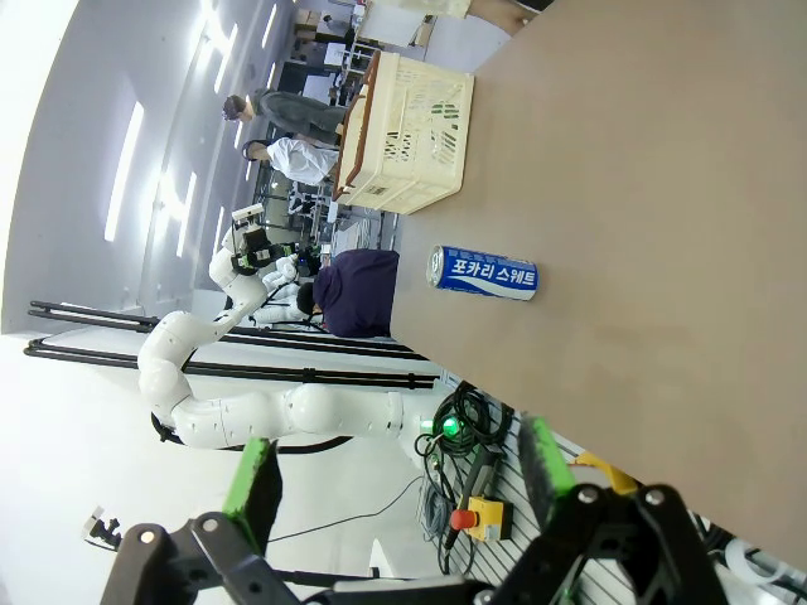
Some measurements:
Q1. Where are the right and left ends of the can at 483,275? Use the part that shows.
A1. 539,286 and 428,264

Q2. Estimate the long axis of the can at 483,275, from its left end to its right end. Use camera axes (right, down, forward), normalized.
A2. [0.98, 0.17, 0.06]

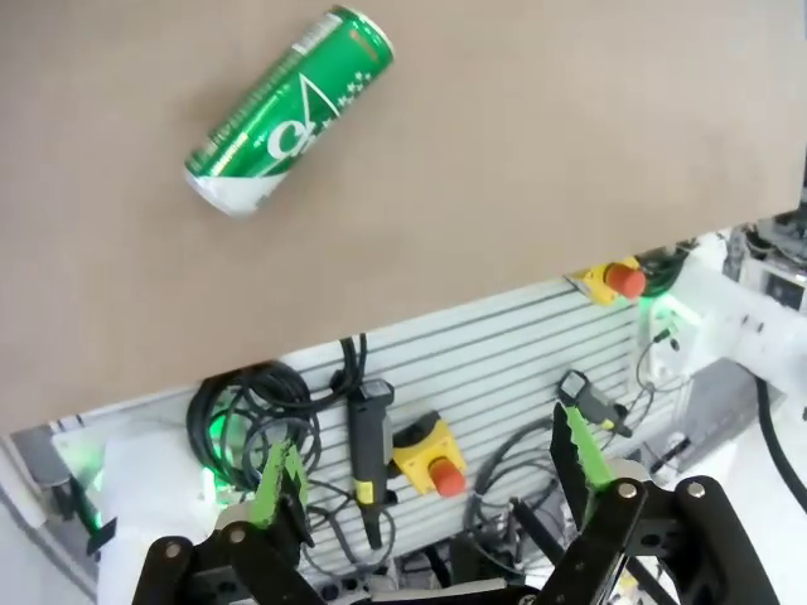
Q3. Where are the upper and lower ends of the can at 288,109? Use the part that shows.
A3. 372,21 and 212,205

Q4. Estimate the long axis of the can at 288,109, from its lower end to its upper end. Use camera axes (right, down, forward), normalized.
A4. [0.64, -0.76, -0.08]

